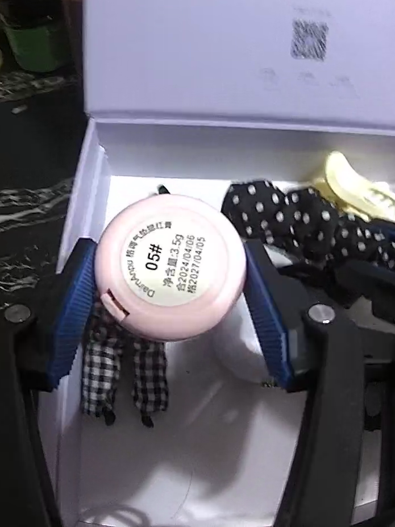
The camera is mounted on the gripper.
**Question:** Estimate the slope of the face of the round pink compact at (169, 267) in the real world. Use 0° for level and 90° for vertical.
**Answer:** 4 degrees

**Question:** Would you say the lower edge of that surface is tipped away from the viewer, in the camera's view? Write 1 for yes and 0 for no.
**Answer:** 0

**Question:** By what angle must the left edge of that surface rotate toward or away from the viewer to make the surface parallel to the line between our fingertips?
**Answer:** Turn it away from the viewer by 1 degree

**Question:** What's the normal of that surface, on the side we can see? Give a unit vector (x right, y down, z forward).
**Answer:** [0.10, -0.25, -0.96]

